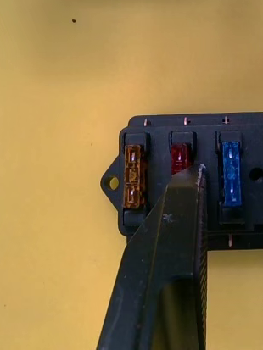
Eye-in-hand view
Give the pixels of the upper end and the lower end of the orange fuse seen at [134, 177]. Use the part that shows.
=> [136, 145] and [133, 209]
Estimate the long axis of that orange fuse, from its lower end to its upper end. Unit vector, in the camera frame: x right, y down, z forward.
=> [0.03, -1.00, 0.08]
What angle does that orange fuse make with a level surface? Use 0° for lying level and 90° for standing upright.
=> 2°.
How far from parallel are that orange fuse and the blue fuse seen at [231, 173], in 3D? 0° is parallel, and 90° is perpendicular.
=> 7°.
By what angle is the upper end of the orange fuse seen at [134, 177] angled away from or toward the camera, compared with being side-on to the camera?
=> Away from the camera by 4°.
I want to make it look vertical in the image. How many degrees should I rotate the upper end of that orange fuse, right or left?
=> Turn it left by 2°.
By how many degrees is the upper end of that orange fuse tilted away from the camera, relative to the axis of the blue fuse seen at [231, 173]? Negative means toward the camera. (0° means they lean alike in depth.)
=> -7
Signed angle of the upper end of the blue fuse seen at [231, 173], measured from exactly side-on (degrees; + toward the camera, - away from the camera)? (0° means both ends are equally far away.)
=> -11
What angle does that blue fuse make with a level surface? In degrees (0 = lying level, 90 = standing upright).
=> 4°.
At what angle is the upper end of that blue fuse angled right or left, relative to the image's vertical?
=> Left by 4°.
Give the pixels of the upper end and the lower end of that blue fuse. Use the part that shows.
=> [229, 140] and [234, 207]
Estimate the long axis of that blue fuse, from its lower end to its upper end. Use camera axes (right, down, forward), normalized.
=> [0.01, -0.98, 0.20]
